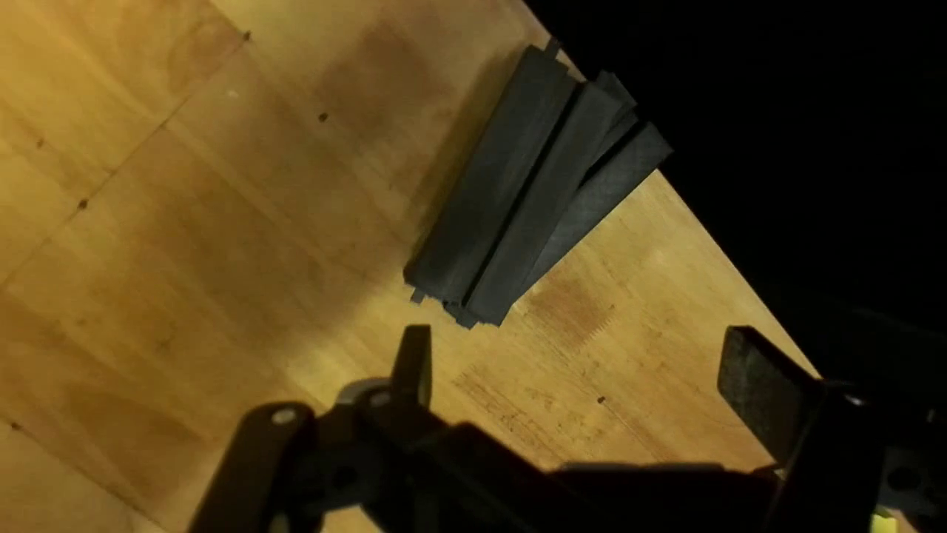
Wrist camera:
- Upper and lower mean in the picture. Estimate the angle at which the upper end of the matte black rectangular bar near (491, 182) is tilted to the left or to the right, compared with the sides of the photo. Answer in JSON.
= {"direction": "right", "degrees": 26}
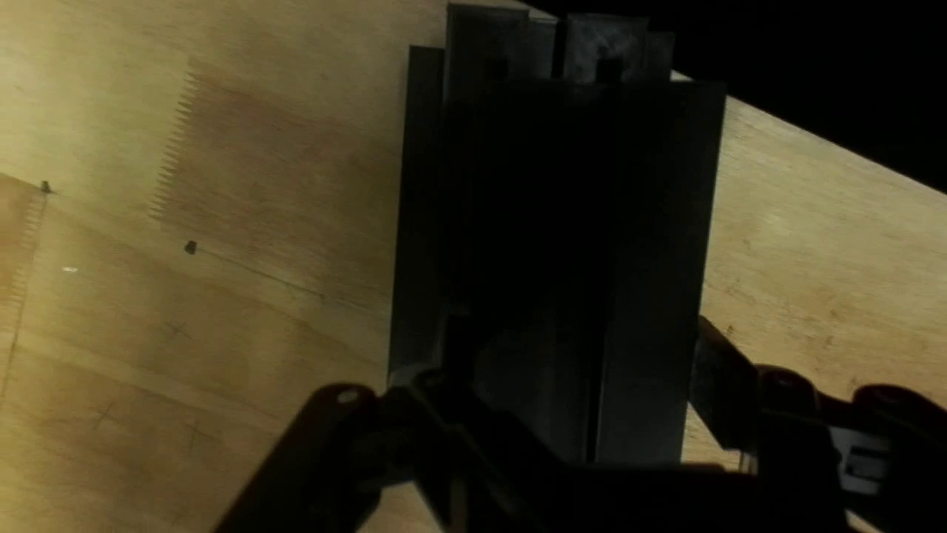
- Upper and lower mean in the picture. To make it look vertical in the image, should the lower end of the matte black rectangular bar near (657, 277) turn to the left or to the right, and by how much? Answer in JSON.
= {"turn": "right", "degrees": 7}
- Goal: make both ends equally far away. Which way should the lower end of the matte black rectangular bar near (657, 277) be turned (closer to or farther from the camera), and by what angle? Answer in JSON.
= {"turn": "closer", "degrees": 15}
